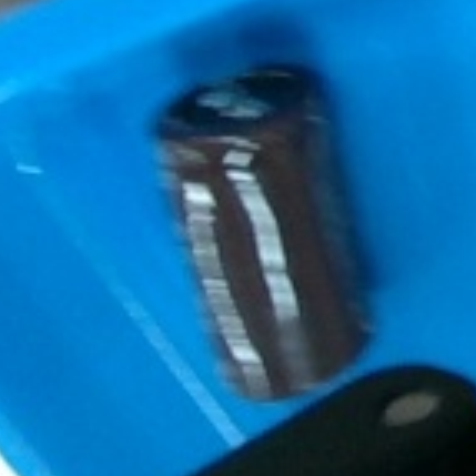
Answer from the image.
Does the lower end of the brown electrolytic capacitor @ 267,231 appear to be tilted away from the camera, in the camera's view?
yes
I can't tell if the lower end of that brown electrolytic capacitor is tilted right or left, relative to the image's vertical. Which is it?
right
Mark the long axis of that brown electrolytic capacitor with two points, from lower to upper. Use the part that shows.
301,392 and 234,75
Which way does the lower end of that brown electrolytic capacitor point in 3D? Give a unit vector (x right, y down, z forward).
[0.23, 0.89, 0.40]
